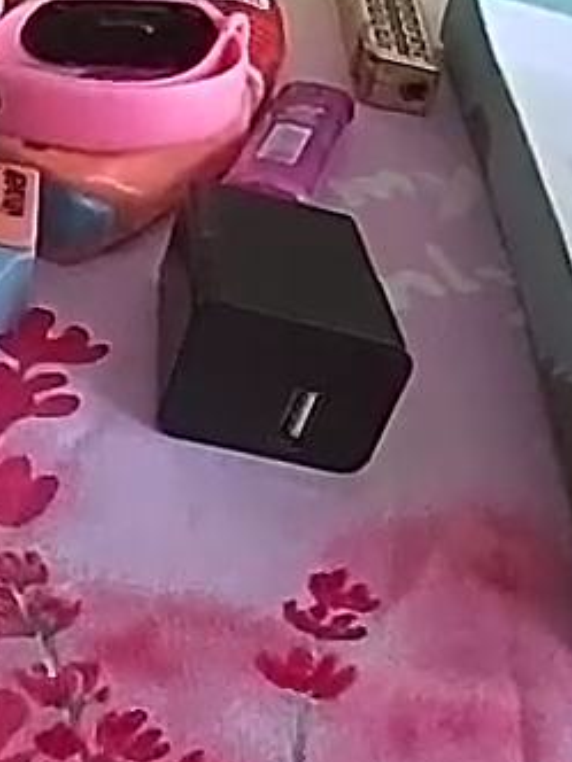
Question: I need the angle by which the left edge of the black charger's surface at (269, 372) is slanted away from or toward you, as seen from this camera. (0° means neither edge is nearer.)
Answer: Toward by 7°

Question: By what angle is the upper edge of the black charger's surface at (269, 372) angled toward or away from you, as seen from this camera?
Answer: Toward by 31°

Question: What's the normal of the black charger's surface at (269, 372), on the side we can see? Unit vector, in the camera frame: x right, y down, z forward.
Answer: [0.12, 0.52, -0.85]

